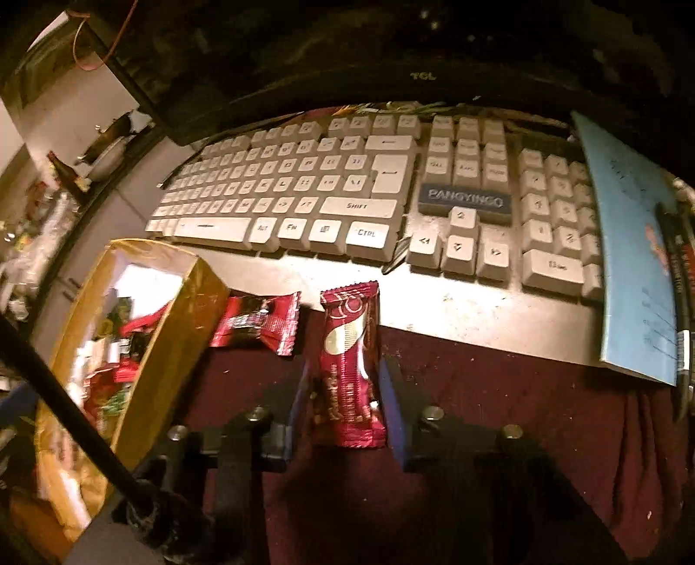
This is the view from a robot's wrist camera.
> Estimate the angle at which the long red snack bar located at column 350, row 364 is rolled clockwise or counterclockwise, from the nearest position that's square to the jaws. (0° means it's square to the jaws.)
2° clockwise
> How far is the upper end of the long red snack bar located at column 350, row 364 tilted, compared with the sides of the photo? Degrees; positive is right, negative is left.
2
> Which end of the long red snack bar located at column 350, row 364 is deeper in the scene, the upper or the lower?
Upper
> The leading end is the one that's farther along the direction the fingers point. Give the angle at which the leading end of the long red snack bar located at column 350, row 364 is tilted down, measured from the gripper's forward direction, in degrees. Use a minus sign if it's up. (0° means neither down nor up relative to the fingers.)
-51
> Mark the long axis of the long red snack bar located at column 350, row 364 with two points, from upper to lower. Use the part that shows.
column 352, row 280 and column 347, row 447
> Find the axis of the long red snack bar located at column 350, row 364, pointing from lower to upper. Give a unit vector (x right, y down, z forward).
x=0.03, y=-0.89, z=0.45
